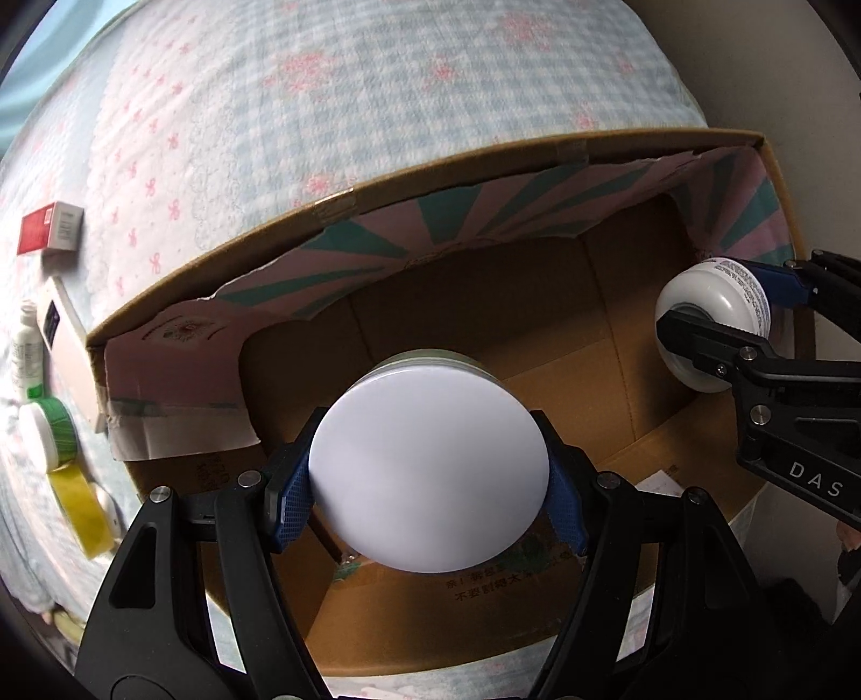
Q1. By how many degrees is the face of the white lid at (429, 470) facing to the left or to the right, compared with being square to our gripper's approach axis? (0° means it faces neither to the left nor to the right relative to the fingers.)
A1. 2° to the left

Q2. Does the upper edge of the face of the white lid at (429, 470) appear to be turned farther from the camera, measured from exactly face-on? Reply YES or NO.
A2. NO

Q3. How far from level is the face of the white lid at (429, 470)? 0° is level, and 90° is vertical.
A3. 3°

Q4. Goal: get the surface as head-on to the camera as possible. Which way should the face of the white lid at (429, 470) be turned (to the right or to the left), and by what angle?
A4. turn it 1° to the right

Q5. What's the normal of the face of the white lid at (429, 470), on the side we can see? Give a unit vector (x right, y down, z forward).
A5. x=-0.01, y=0.07, z=-1.00

